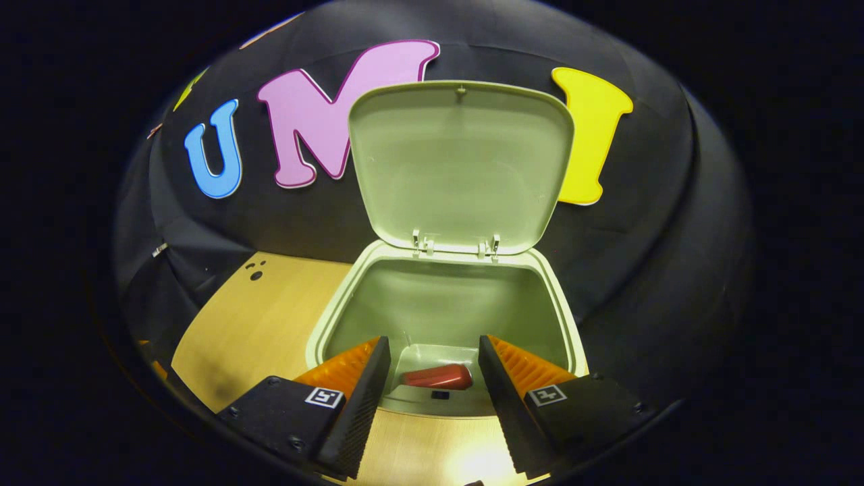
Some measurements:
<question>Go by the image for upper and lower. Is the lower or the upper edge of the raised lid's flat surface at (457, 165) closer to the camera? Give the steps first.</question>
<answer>Normal (right, down, forward): [-0.13, 0.66, -0.74]
Result: Upper.</answer>
